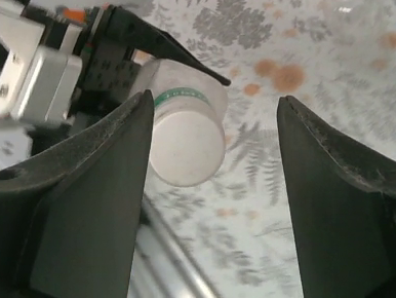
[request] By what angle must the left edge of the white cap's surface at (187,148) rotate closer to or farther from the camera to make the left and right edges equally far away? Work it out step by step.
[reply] Normal (right, down, forward): (0.08, 0.30, -0.95)
Result: Turn it farther from the camera by 3 deg
